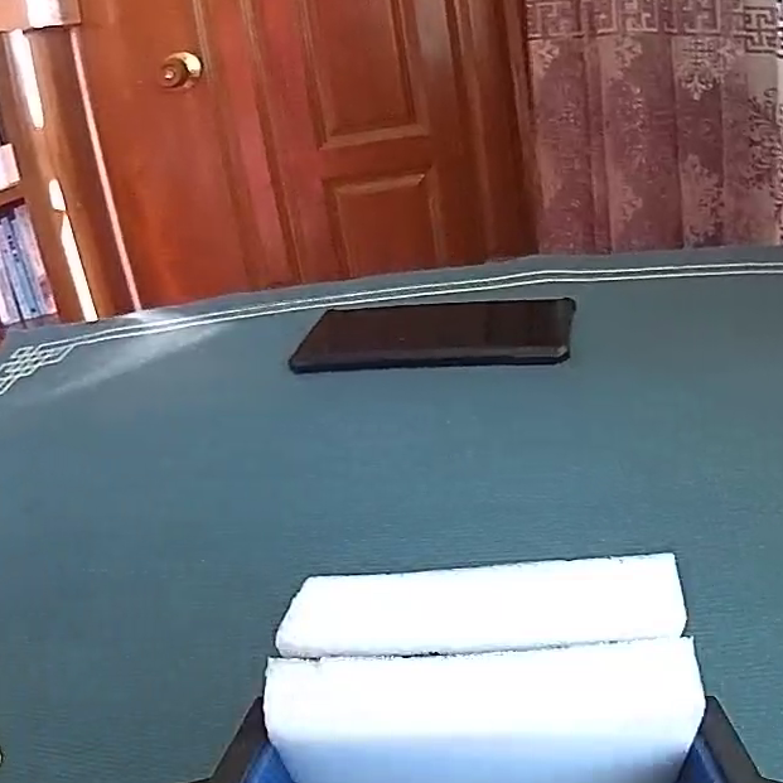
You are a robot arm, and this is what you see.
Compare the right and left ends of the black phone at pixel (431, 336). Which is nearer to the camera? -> right
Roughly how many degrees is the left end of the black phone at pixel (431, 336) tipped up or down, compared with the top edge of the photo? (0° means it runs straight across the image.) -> 3° down
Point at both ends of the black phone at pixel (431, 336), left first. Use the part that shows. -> (286, 346) and (577, 330)
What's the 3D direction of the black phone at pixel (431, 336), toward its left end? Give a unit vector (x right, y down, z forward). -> x=-0.96, y=0.04, z=0.29
